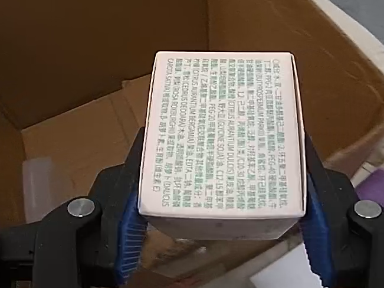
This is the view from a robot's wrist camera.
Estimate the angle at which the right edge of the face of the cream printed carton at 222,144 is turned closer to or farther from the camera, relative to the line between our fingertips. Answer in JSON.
{"direction": "closer", "degrees": 3}
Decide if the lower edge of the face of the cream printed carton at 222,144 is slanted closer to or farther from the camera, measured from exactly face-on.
closer
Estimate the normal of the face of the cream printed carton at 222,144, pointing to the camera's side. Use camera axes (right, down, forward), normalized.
x=-0.11, y=-0.36, z=-0.93
